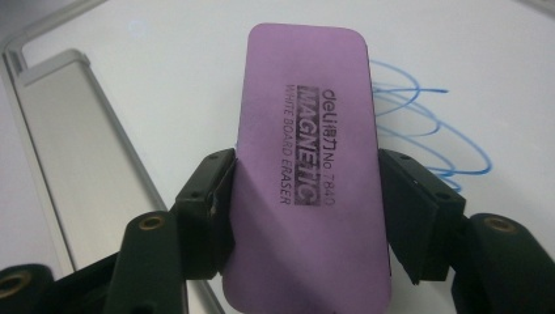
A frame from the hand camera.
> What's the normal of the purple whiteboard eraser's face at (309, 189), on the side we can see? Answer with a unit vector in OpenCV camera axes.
(-0.01, -0.32, -0.95)
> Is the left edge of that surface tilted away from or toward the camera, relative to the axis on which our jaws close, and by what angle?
1 deg away from the camera.
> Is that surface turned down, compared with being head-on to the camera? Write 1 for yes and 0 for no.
0
